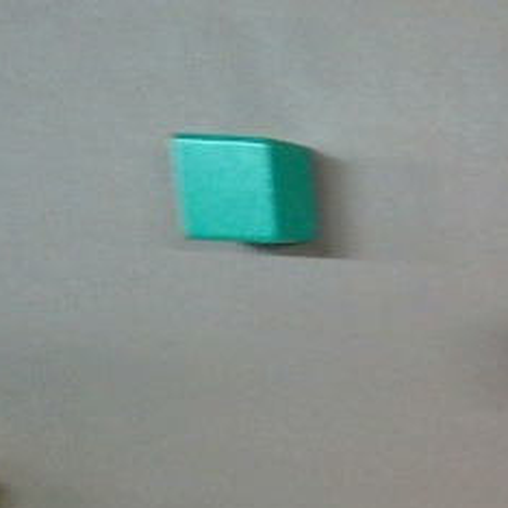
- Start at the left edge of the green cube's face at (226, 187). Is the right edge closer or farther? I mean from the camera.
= closer
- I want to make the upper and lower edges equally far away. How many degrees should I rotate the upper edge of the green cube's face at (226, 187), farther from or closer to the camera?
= 0°
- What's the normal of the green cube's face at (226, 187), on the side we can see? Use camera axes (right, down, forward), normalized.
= [-0.39, 0.07, -0.92]
